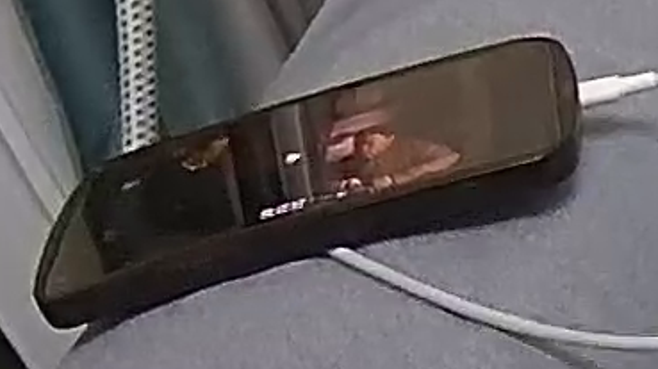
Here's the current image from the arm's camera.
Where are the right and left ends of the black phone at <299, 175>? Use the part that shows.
<580, 96> and <27, 270>
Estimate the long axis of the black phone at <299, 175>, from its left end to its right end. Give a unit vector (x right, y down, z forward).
x=0.95, y=-0.26, z=-0.20
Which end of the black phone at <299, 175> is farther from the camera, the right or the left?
the left end
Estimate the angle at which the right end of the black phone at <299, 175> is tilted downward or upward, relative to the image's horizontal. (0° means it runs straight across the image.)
upward by 17 degrees
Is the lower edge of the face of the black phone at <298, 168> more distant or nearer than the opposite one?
nearer
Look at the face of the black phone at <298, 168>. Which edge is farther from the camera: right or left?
the left edge
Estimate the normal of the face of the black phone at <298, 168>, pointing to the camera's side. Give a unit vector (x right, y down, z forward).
x=-0.32, y=-0.81, z=-0.50
